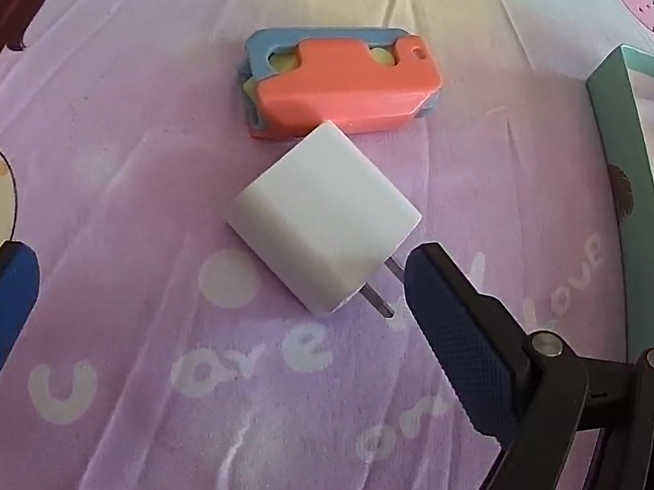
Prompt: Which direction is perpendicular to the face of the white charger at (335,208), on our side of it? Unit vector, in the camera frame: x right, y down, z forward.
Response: [0.34, -0.20, -0.92]

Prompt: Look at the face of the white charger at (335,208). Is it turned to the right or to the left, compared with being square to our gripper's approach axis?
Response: Right

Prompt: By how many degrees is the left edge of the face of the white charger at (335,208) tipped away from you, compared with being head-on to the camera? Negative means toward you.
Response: -21

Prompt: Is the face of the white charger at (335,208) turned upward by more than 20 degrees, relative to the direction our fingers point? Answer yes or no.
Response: Yes

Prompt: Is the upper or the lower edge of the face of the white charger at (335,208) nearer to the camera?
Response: Lower

